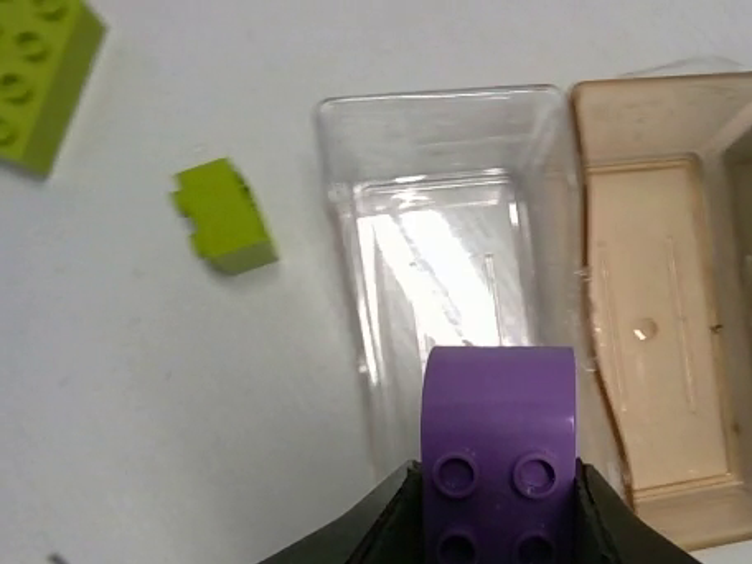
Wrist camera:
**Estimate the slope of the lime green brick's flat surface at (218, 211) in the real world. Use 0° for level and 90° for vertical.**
0°

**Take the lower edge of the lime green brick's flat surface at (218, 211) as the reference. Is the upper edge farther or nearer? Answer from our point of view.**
farther

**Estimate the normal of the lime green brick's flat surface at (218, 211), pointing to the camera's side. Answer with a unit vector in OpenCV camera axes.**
x=-0.06, y=-0.18, z=-0.98

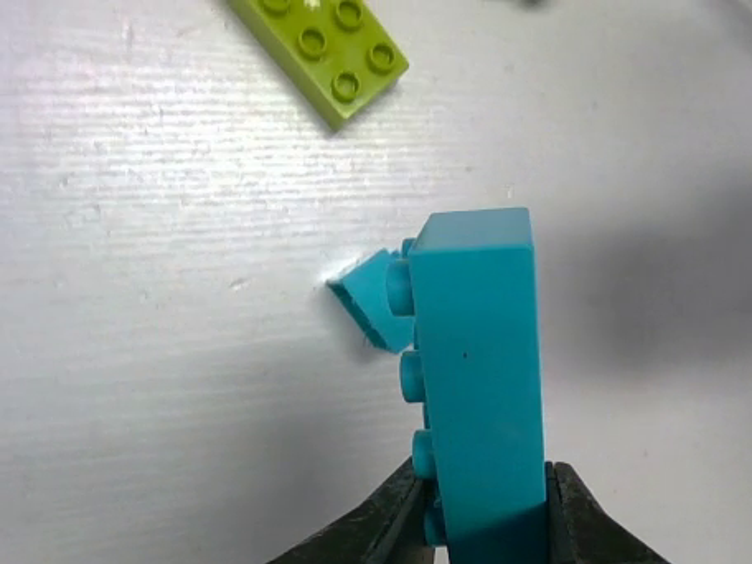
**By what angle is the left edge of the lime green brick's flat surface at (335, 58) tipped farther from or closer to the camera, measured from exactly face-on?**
10° closer to the camera

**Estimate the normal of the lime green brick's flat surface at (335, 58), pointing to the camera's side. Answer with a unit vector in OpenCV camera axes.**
x=0.20, y=0.01, z=-0.98

